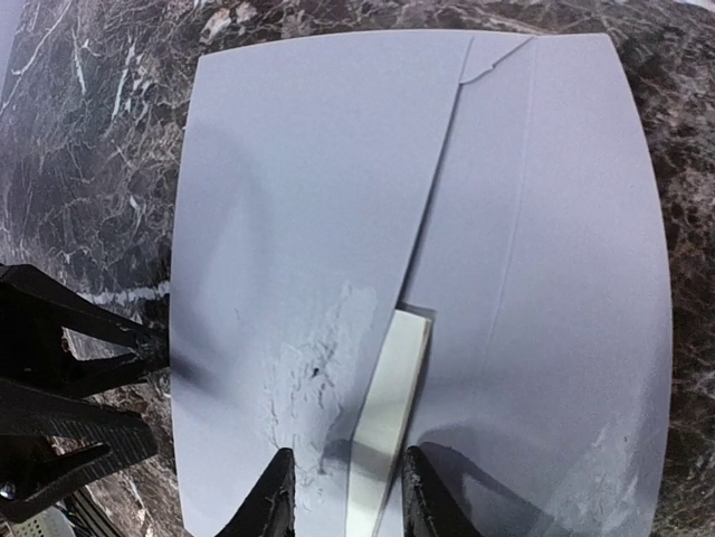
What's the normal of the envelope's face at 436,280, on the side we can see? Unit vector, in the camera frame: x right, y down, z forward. [-0.45, 0.07, -0.89]
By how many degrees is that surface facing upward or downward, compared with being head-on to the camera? Downward by 6 degrees.
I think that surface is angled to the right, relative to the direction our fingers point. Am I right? No.
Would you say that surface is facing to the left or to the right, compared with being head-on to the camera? To the left.
